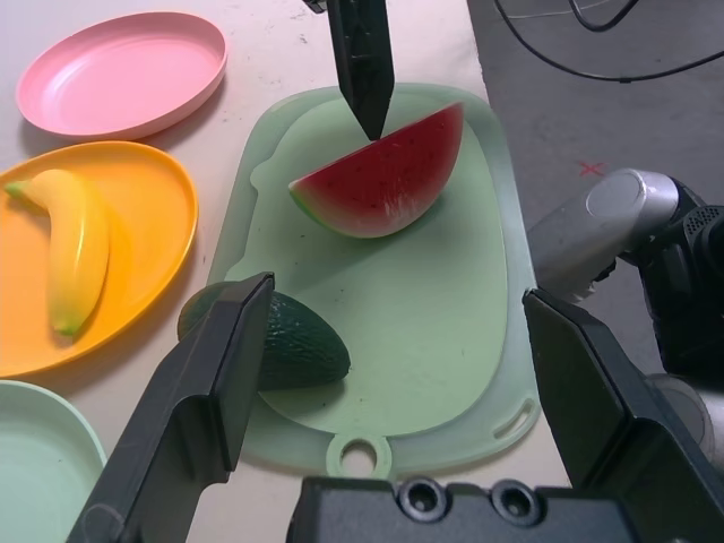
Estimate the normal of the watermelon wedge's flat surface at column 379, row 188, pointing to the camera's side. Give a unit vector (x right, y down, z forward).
[0.53, 0.35, -0.77]
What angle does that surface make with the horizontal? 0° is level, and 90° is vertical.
66 deg.
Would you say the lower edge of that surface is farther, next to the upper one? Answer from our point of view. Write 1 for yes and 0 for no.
1
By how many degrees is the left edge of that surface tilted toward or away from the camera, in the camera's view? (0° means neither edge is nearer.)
Toward by 35 deg.
